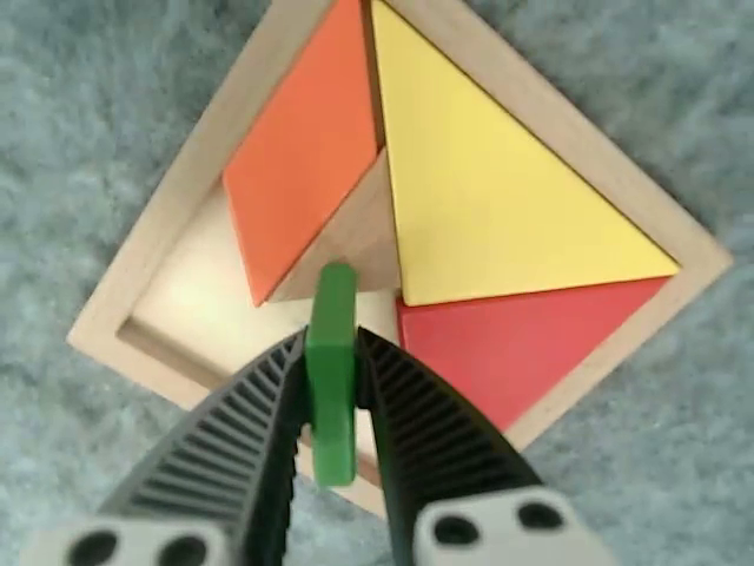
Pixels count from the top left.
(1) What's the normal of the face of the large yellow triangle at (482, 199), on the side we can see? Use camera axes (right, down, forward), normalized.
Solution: (0.02, 0.45, -0.89)
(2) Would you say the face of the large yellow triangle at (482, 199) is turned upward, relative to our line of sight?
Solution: No.
